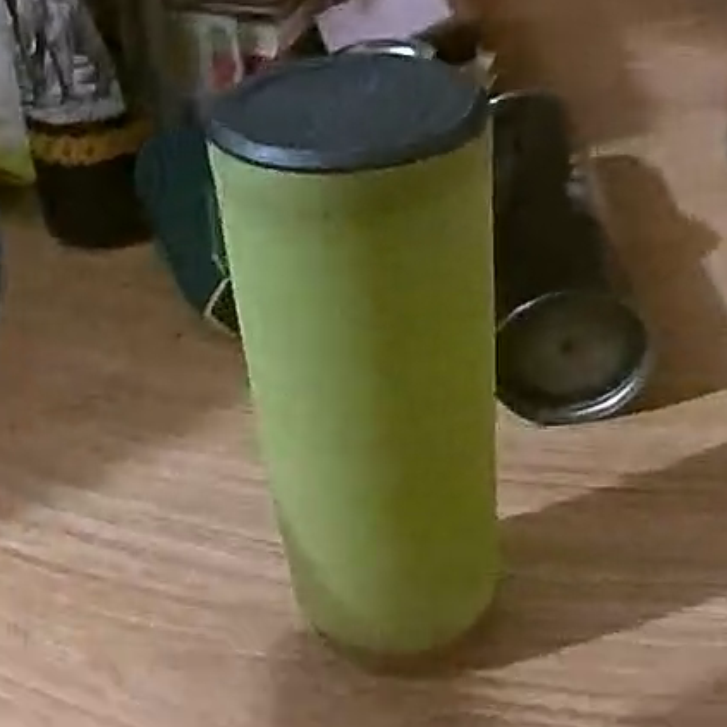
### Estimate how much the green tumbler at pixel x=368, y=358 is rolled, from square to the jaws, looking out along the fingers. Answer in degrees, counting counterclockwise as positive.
3

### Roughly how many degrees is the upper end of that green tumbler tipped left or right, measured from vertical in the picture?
Left by 6 degrees

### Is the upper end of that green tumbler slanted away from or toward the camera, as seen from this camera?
Toward the camera

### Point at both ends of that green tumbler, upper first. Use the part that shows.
x=338, y=53 and x=405, y=657

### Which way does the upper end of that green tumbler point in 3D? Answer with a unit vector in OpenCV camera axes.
(-0.08, -0.81, -0.58)

